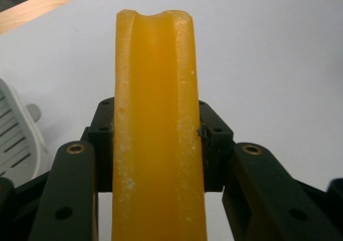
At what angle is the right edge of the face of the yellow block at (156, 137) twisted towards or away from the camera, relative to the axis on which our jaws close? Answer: 1 degree away from the camera
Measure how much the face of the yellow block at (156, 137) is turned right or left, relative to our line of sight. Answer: 6 degrees right
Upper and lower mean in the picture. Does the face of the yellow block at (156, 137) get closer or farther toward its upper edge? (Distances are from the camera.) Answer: farther
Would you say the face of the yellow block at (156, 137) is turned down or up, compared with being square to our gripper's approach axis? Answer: up
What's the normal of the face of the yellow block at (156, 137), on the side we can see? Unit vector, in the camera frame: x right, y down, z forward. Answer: x=0.16, y=-0.24, z=-0.96
